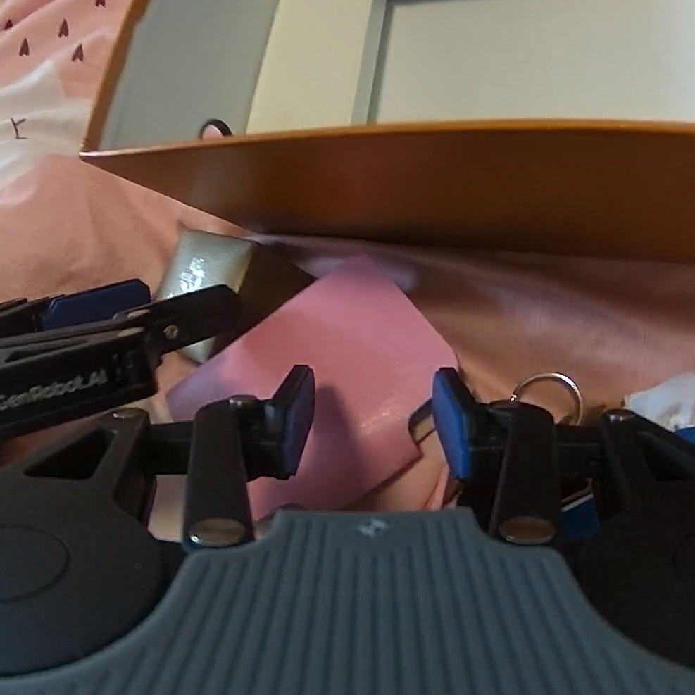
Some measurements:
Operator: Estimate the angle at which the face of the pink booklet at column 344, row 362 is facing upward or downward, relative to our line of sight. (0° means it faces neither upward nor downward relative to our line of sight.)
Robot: 22 degrees up
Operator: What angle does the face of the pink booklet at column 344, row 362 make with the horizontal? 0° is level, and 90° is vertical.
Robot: 19 degrees
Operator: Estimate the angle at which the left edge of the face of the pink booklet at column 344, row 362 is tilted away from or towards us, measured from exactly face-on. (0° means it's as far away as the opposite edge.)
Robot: 26 degrees away
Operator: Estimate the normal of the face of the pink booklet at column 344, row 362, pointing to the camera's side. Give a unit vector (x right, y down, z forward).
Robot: x=-0.41, y=-0.36, z=-0.84
